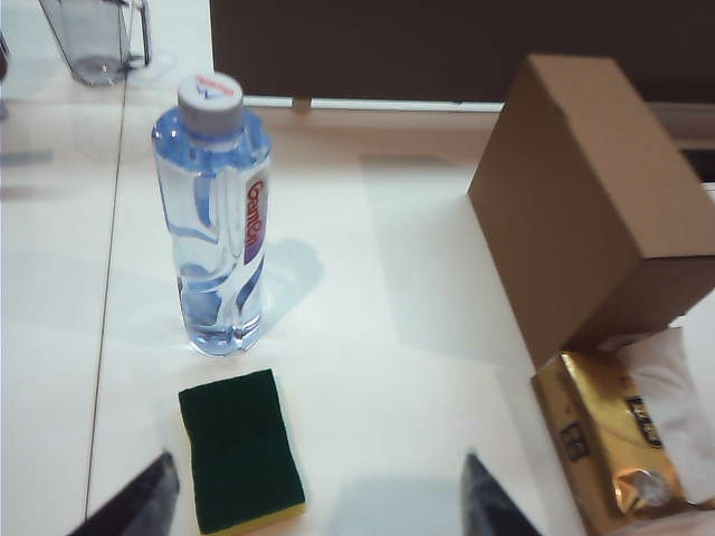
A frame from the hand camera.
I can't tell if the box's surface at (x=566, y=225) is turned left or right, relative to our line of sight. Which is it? left
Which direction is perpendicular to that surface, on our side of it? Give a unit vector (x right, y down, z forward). (-0.98, 0.05, -0.19)
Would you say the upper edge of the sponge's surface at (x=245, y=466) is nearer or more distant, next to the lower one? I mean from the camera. more distant
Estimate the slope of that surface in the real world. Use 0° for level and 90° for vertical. 3 degrees
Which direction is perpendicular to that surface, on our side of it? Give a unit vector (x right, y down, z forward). (0.18, -0.63, -0.76)
